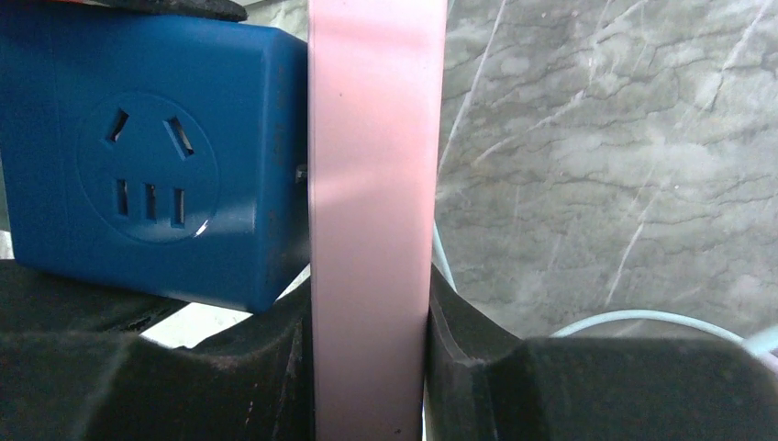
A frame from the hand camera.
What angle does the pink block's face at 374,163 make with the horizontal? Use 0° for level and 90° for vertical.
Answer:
27 degrees
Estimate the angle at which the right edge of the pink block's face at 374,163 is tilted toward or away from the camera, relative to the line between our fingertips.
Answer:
2 degrees away from the camera
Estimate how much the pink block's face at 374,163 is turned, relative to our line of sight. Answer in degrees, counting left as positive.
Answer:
2
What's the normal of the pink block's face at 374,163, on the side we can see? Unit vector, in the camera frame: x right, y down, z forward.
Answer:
x=0.00, y=0.24, z=-0.97
